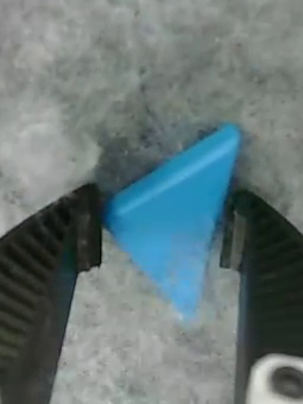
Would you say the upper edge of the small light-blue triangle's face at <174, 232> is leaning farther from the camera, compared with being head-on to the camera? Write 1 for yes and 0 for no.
0

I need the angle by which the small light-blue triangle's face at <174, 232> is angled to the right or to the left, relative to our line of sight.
right by 2°

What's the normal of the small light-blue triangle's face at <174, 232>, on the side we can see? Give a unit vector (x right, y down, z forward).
[-0.01, 0.61, -0.79]

